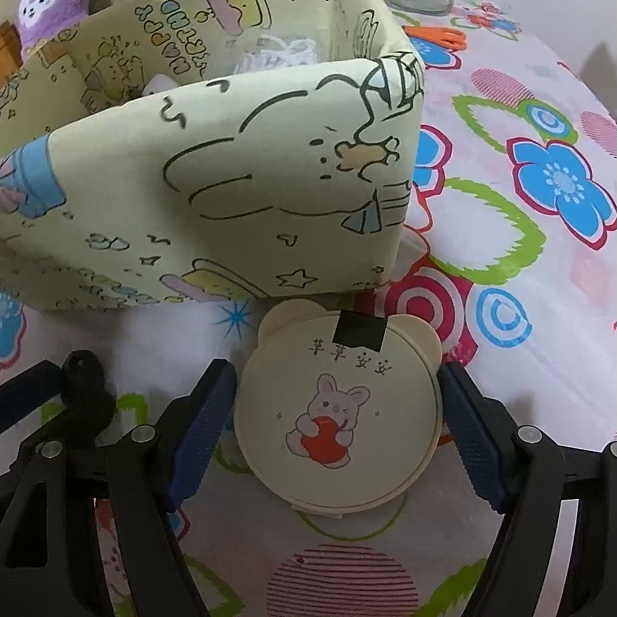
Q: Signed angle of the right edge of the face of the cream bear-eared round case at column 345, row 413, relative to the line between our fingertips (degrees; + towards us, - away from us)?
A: 4
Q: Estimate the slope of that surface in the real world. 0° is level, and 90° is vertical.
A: 2°
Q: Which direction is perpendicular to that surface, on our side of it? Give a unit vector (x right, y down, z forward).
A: x=-0.15, y=-0.35, z=-0.92
